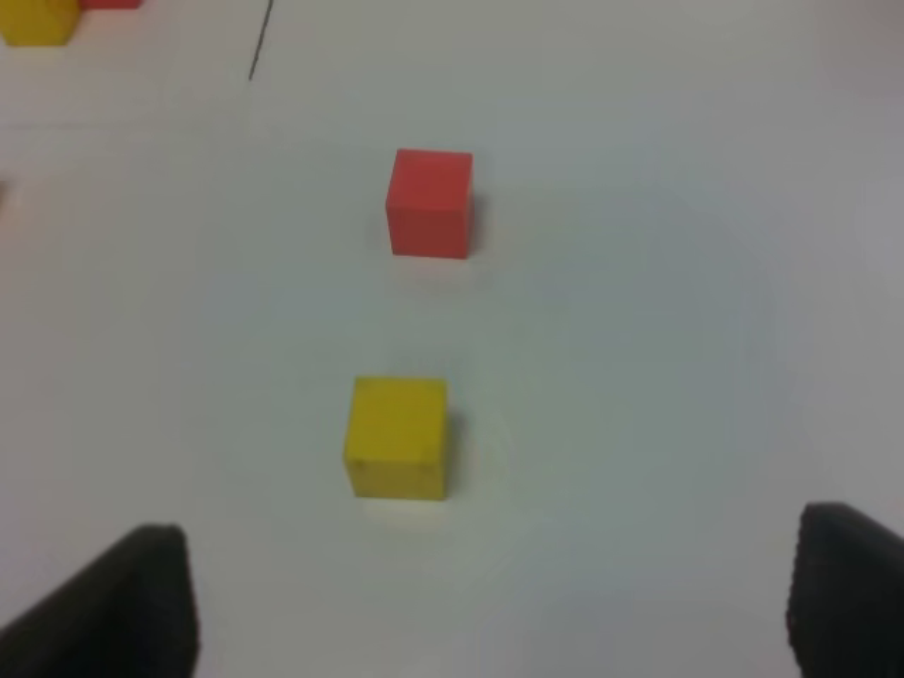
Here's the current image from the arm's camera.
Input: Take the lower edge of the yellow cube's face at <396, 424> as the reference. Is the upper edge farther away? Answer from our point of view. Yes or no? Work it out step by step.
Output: Normal (right, down, forward): (-0.01, -0.53, -0.85)
Result: yes
